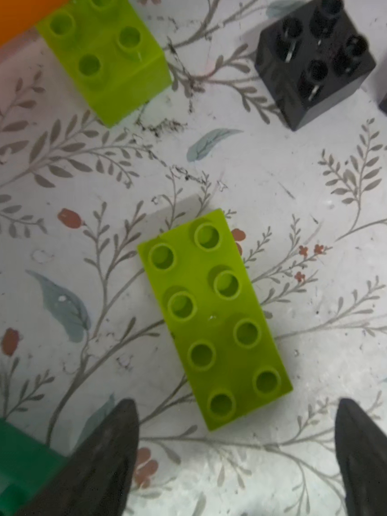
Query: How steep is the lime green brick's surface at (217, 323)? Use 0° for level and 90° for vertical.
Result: 3°
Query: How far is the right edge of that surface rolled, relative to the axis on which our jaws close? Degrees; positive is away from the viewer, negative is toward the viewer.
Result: 3
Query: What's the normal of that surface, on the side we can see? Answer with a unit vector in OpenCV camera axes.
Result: [-0.09, -0.05, -0.99]
